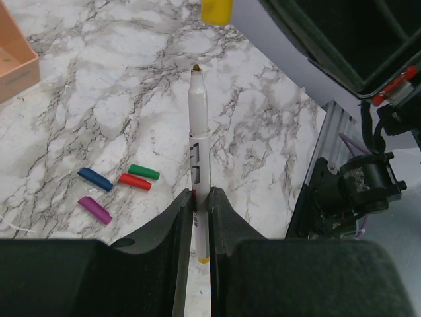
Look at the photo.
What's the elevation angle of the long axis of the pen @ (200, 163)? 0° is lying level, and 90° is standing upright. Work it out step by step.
Ends: upper (197, 65); lower (203, 263)
Axis, lower to upper (right, down, forward): [-0.01, -0.87, -0.49]
Up: [0.46, -0.40, -0.79]
Result: 47°
